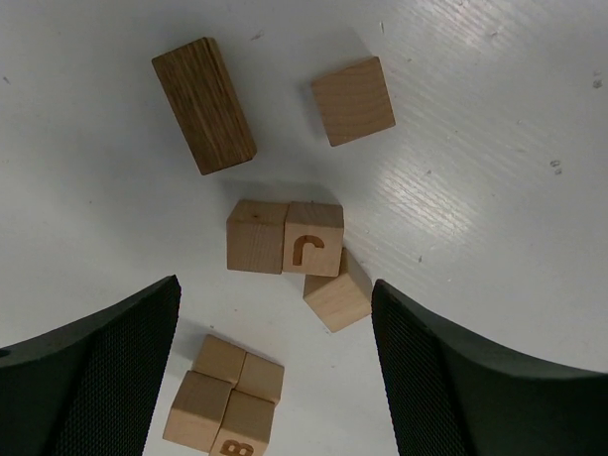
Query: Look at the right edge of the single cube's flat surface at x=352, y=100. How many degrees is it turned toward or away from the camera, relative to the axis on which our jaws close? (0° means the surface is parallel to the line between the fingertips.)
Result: toward the camera by 5 degrees
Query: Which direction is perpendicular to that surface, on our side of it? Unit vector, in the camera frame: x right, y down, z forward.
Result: (-0.06, 0.43, -0.90)
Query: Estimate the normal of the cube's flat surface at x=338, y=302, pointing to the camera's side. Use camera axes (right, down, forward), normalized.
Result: (-0.06, 0.41, -0.91)
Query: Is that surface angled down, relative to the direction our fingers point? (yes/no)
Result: no
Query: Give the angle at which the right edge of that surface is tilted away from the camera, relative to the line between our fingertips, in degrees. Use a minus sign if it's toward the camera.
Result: -5
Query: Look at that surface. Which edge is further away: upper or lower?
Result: the lower edge
